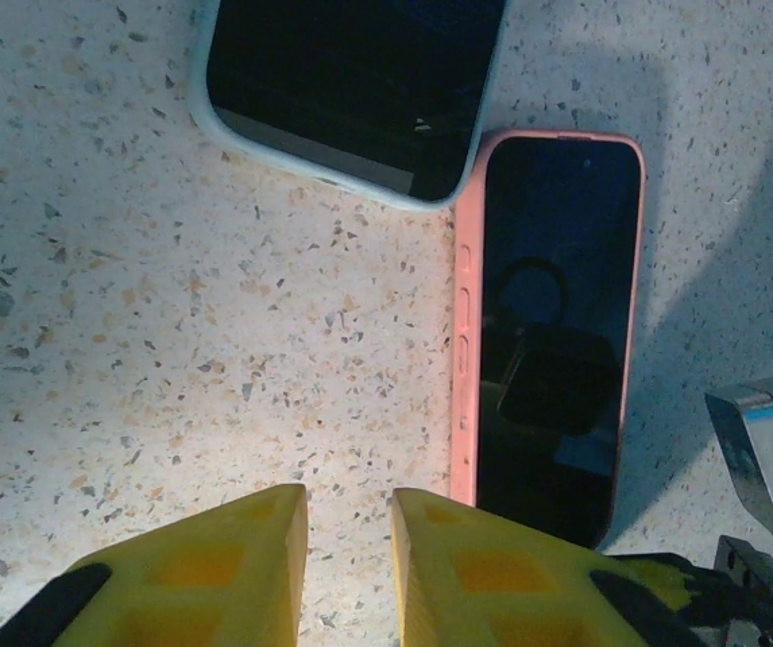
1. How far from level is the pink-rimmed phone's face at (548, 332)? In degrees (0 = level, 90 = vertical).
4°
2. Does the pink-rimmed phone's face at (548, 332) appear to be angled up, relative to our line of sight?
no
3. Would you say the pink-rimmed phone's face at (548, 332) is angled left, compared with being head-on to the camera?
no
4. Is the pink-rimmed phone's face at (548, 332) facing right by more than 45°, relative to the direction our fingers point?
no
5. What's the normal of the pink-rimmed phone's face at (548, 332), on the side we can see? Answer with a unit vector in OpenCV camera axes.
[0.51, 0.16, -0.85]
